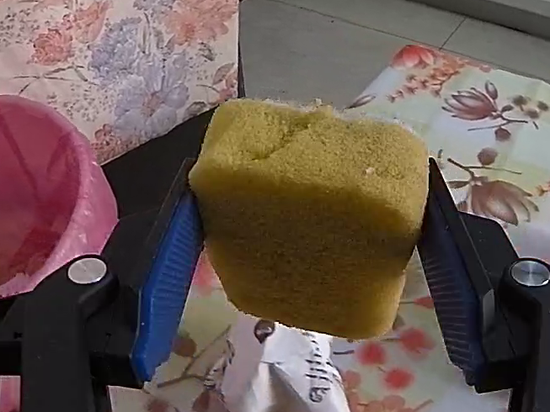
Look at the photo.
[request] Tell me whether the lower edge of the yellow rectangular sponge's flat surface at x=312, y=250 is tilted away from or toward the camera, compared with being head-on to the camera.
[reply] away
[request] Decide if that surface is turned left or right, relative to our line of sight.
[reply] left
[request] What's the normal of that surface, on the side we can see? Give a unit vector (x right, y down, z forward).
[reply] [-0.30, 0.75, -0.58]
